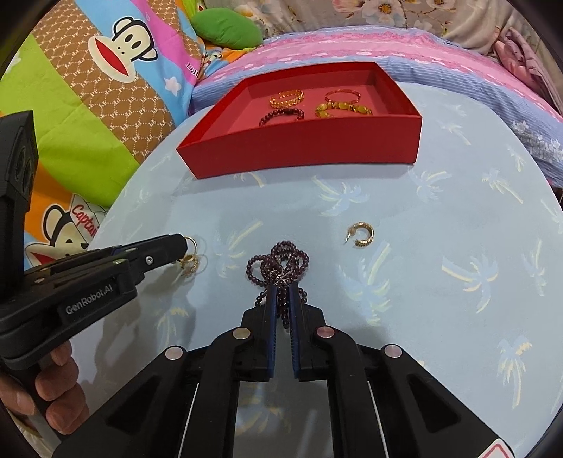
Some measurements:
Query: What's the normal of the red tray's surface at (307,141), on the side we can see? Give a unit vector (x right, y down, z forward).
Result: x=-0.17, y=0.84, z=-0.52
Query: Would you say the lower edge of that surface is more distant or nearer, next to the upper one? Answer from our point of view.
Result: more distant
